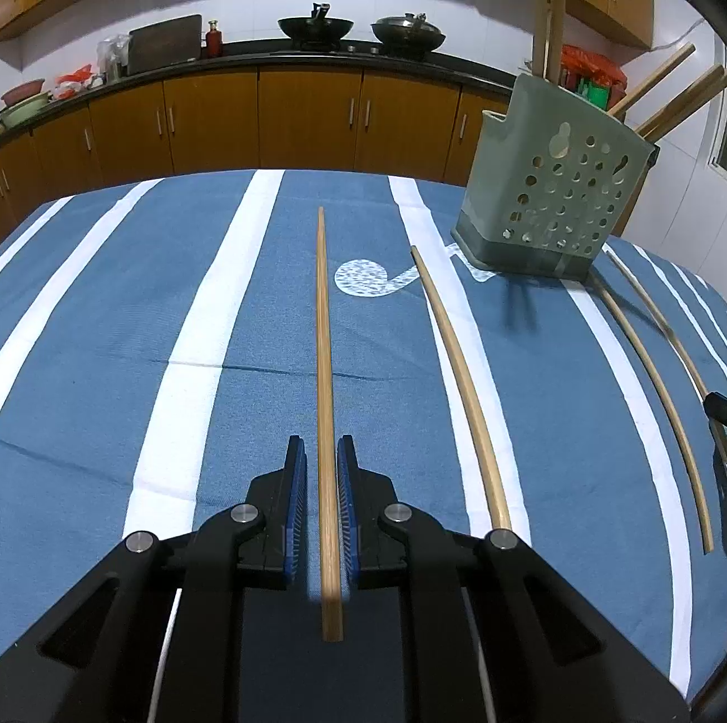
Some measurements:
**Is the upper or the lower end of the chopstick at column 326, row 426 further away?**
Upper

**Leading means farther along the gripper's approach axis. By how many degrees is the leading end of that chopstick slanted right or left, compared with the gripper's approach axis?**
Left by 1°

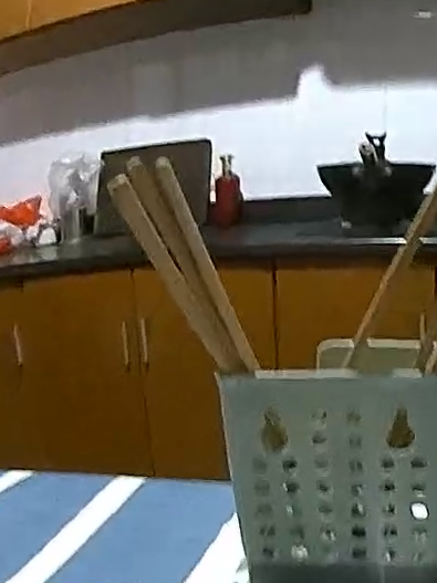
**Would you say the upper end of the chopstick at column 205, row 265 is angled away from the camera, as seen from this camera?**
No

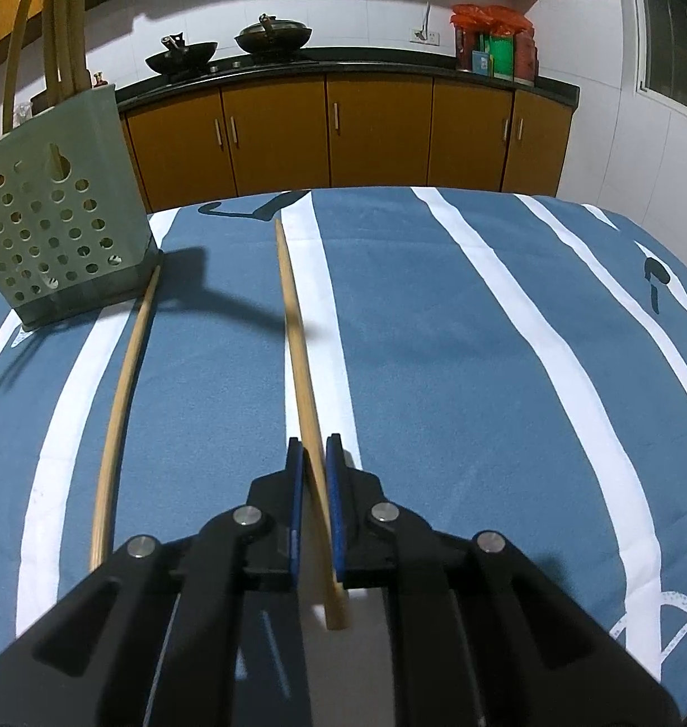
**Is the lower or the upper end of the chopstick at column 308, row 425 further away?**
Upper

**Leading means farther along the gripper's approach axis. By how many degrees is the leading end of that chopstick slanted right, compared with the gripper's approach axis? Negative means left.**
-8

